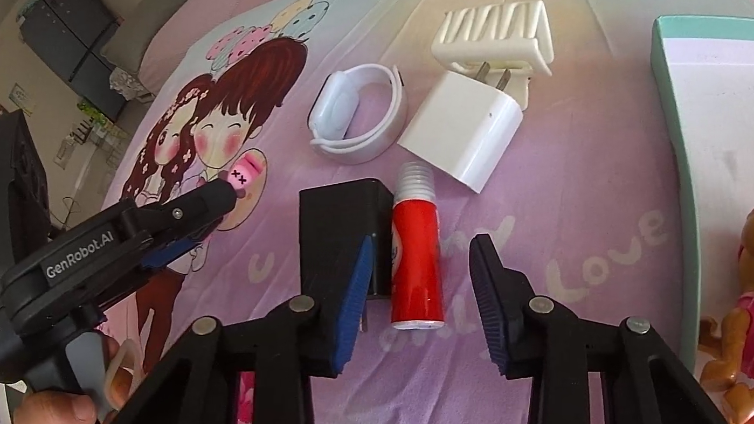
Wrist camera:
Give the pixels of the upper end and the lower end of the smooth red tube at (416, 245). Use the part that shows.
(414, 161) and (417, 329)
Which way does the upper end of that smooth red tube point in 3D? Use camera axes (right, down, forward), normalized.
[0.04, -0.89, 0.45]
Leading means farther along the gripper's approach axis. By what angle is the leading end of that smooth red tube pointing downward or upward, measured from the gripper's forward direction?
up by 39°
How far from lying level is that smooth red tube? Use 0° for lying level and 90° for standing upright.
4°
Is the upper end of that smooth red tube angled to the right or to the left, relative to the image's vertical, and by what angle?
left by 1°
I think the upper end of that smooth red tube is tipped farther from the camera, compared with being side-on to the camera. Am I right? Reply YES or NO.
YES
